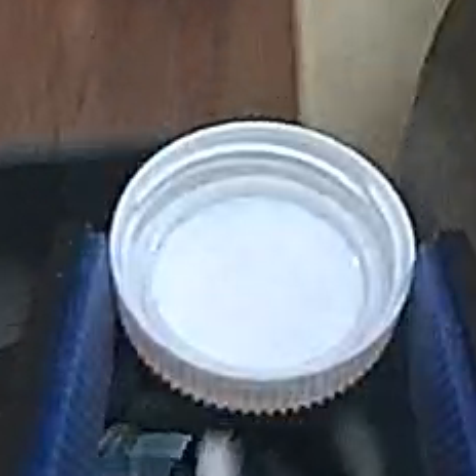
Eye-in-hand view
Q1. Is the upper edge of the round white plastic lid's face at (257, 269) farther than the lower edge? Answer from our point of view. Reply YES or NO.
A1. YES

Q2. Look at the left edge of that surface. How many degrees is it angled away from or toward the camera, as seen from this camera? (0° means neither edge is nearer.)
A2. 2° toward the camera.

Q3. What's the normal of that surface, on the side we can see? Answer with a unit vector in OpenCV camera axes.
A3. x=0.03, y=-0.41, z=-0.91

